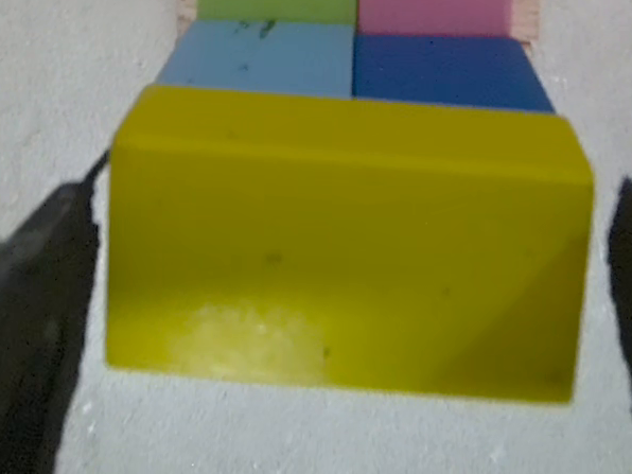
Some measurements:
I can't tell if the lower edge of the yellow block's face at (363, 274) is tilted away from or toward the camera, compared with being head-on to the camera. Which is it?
away

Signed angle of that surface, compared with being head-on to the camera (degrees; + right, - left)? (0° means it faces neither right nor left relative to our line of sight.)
0

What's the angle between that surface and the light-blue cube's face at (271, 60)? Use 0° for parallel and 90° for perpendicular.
87°

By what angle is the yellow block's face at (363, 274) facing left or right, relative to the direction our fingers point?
left by 1°

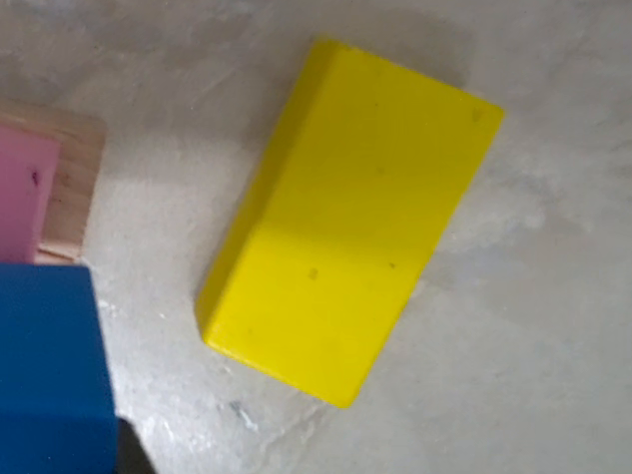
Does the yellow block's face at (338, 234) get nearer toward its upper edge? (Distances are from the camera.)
yes

